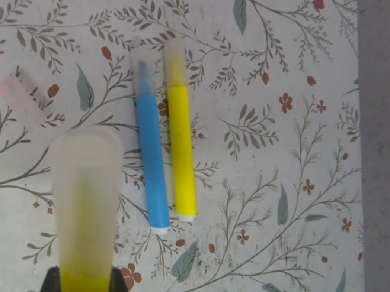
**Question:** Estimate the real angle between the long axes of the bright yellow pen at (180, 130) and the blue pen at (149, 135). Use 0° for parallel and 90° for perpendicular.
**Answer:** 3°

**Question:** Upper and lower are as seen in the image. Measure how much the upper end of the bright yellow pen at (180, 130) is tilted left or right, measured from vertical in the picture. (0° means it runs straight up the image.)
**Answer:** Left by 5°

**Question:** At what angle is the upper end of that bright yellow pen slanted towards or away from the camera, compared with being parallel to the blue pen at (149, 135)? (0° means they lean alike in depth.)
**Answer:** Towards the camera by 2°

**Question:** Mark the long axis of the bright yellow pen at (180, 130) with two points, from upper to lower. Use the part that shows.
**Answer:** (172, 39) and (188, 221)

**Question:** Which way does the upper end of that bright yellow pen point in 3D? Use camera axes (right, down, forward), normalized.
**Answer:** x=-0.08, y=-1.00, z=-0.01

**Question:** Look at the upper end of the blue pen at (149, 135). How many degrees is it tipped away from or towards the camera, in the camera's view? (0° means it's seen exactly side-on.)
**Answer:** Away from the camera by 5°

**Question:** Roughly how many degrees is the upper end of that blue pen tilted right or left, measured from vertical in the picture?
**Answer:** Left by 6°

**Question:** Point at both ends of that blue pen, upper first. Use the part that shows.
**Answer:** (138, 38) and (160, 234)

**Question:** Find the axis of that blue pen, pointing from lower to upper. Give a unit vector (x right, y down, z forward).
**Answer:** x=-0.12, y=-0.99, z=0.03

